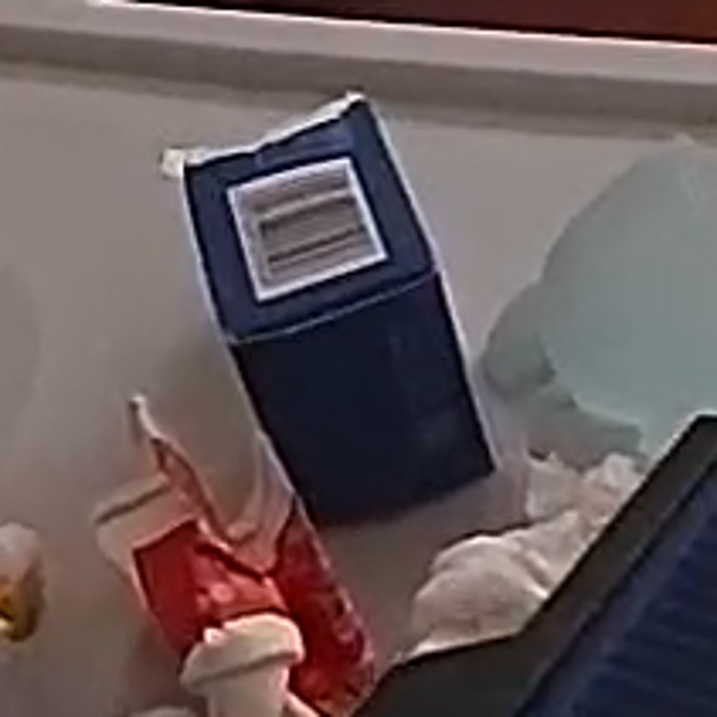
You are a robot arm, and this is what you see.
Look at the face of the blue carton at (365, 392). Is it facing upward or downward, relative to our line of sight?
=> Downward.
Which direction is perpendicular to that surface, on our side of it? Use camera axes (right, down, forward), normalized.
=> (0.22, 0.53, -0.82)
